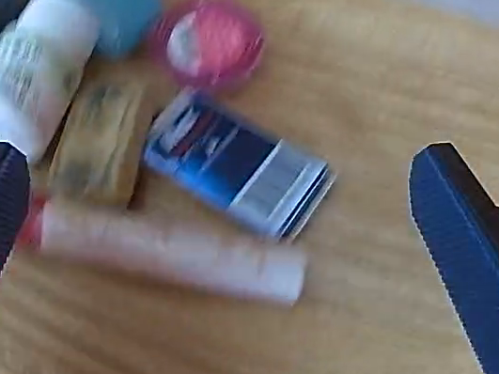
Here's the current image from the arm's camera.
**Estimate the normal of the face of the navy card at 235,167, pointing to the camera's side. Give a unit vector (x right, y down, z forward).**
[0.02, -0.43, -0.90]

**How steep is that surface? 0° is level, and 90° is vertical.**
1°

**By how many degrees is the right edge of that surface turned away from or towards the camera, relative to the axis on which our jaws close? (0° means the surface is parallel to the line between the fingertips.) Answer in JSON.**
{"direction": "towards", "degrees": 2}

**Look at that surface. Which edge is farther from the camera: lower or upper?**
the upper edge

